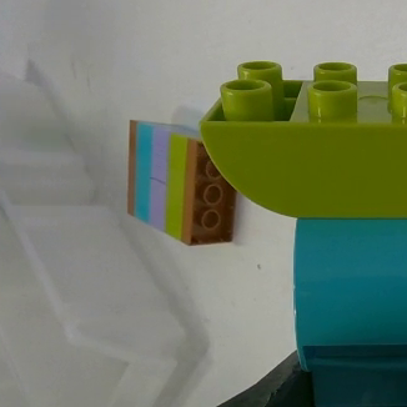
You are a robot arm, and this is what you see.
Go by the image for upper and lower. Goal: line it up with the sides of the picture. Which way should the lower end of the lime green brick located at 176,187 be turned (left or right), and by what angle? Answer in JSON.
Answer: {"turn": "right", "degrees": 3}
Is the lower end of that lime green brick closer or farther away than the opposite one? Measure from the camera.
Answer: Farther away
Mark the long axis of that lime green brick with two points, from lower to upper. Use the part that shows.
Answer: 173,238 and 179,134
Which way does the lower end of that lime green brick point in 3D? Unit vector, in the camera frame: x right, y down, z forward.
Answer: x=-0.09, y=0.97, z=0.21
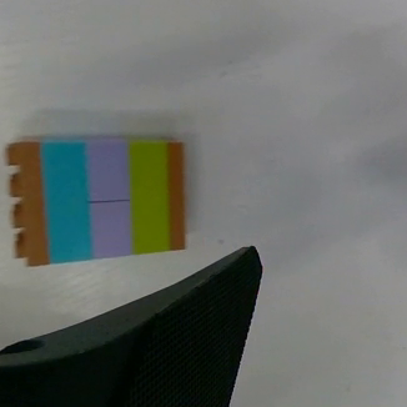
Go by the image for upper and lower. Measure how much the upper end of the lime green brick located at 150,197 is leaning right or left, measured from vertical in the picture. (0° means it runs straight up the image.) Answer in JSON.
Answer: {"direction": "left", "degrees": 1}
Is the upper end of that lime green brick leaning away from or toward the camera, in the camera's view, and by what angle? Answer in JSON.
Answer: {"direction": "toward", "degrees": 11}
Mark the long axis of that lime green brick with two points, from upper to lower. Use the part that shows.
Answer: 149,141 and 150,252
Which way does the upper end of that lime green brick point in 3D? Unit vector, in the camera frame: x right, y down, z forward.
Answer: x=0.01, y=-0.98, z=-0.20
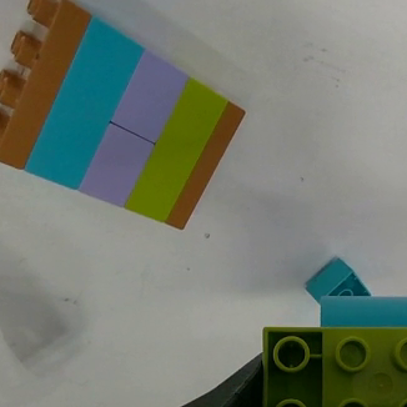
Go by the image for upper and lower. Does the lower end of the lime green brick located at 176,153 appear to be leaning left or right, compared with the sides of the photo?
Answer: Left
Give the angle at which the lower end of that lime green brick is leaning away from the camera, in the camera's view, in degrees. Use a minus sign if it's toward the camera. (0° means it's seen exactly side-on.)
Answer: 8
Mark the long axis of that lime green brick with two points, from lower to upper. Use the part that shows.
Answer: 141,215 and 212,90
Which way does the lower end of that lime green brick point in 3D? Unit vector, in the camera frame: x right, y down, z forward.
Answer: x=-0.50, y=0.85, z=0.18
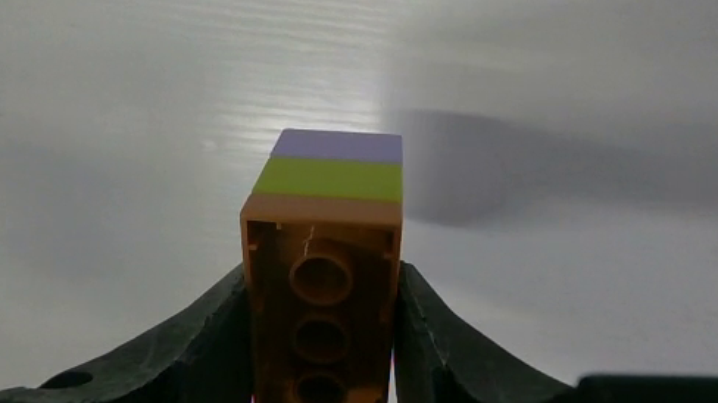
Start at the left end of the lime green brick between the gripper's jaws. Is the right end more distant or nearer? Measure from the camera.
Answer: Nearer
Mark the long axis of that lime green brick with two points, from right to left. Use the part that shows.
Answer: 402,182 and 254,174
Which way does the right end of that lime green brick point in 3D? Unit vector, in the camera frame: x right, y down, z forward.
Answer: x=0.99, y=0.06, z=-0.11
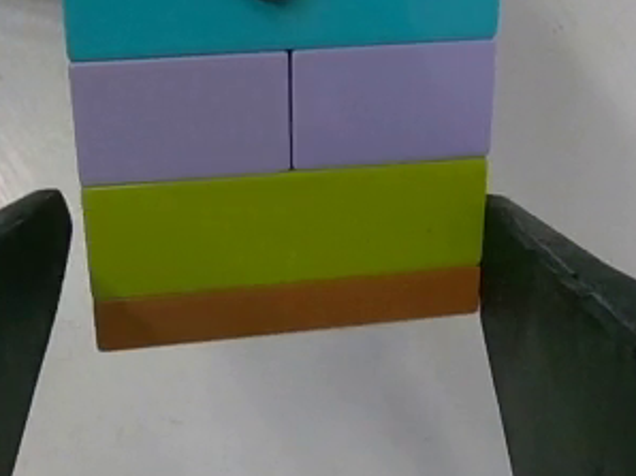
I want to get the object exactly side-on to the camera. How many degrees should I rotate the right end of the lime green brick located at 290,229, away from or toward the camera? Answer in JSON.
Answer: {"turn": "toward", "degrees": 7}
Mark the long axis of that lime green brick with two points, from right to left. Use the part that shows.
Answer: 491,204 and 87,254
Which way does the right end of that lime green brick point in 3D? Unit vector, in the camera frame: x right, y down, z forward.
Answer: x=0.98, y=-0.12, z=0.15
